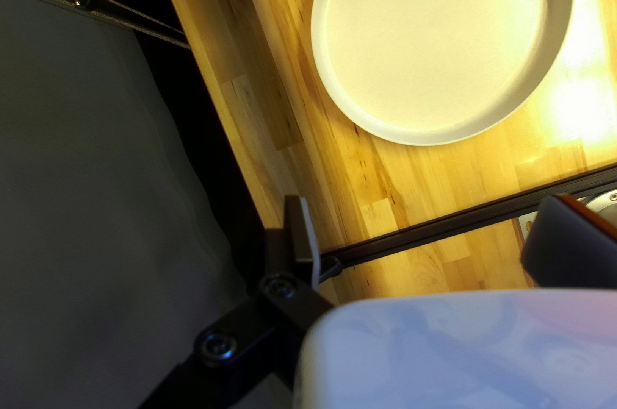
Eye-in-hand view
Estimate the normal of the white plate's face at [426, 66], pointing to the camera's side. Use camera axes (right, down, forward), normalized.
(-0.01, 0.25, -0.97)
